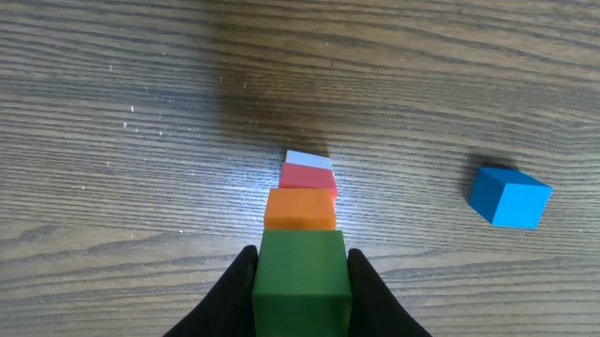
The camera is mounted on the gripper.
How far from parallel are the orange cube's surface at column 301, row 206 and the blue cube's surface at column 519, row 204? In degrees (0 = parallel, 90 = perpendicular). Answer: 81 degrees
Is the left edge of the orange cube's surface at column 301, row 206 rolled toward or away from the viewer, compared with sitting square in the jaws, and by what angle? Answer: Toward by 2 degrees
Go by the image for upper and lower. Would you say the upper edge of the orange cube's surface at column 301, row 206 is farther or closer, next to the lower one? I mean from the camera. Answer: Farther
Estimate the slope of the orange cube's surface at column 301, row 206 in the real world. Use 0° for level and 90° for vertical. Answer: 82 degrees
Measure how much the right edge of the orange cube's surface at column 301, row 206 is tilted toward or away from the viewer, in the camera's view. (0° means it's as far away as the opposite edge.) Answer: Away by 6 degrees
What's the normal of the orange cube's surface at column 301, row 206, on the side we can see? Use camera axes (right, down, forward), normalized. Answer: x=0.05, y=-0.89, z=-0.45
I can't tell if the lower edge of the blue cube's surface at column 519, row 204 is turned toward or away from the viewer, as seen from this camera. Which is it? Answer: Away
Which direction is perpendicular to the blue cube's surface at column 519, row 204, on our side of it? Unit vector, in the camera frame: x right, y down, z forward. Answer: x=-0.01, y=0.31, z=-0.95
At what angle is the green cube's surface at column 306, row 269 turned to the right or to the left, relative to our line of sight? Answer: Right by 3 degrees
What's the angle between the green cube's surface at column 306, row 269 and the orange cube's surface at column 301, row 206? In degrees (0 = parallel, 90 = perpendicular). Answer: 4 degrees
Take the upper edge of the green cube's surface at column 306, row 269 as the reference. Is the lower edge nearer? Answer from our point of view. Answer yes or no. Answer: Yes
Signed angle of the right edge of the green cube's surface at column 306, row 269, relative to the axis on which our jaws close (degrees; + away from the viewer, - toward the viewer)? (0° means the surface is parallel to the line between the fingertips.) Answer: 0
